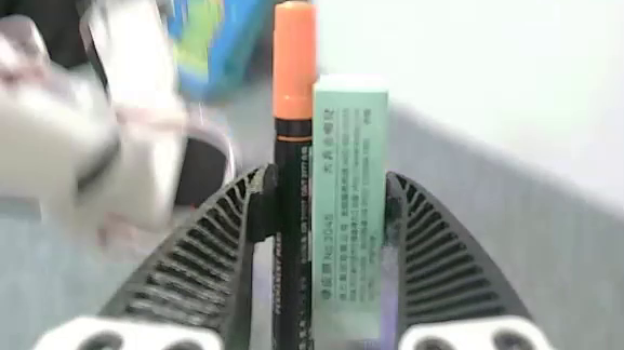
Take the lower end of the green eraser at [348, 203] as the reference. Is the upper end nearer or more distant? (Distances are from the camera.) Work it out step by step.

Ends: upper [351, 75]; lower [346, 349]
Axis, lower to upper (right, down, forward): x=-0.01, y=-0.92, z=-0.39
Result: nearer

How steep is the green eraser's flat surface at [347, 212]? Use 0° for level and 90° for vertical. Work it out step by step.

Normal (right, down, forward): x=-0.12, y=0.39, z=-0.91
Up: x=0.00, y=-0.72, z=-0.70
Result: 69°

